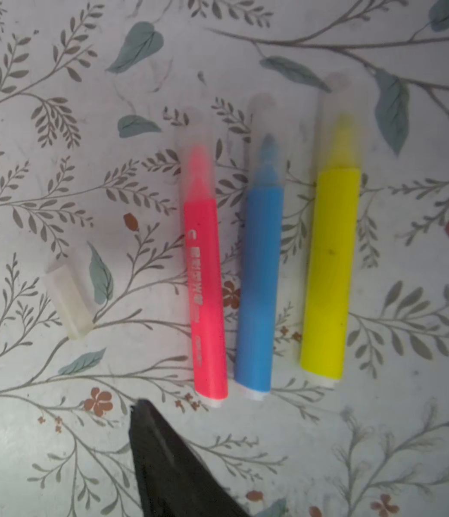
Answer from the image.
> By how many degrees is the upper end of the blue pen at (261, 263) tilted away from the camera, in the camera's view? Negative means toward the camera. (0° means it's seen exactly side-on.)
-2
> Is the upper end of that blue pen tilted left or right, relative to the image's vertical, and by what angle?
4° right
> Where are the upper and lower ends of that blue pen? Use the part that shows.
(271, 131) and (251, 395)
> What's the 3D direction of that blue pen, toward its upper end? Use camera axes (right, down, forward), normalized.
x=0.07, y=-1.00, z=-0.03
